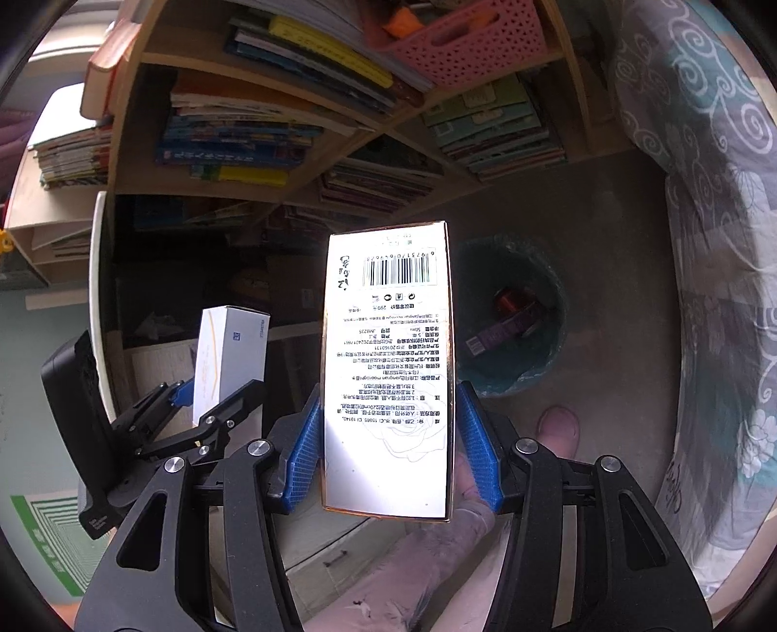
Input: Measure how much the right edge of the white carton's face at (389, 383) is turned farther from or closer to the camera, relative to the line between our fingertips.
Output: Closer by 15°
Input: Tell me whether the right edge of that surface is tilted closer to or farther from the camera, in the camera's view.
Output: Closer
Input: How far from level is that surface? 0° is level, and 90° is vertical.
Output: 30°
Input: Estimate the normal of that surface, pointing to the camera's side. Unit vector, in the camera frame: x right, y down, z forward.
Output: [-0.26, -0.22, -0.94]
